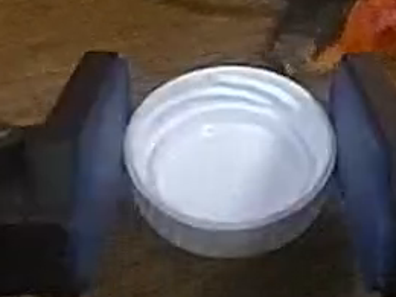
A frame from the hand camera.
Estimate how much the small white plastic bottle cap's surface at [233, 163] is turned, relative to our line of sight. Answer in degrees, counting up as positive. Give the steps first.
Normal (right, down, forward): x=0.03, y=-0.45, z=-0.89
Result: 26
